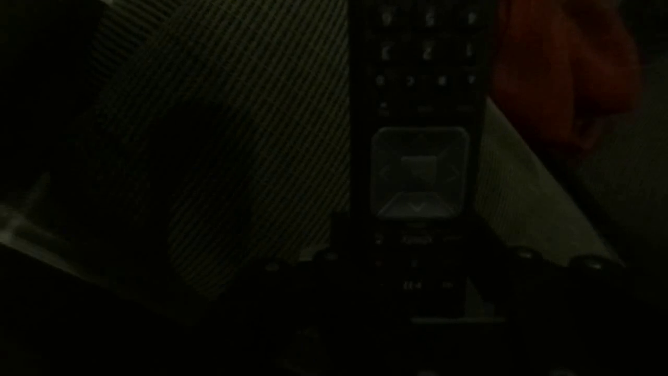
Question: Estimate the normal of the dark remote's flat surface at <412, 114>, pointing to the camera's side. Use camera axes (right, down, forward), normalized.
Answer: [0.03, 0.27, -0.96]

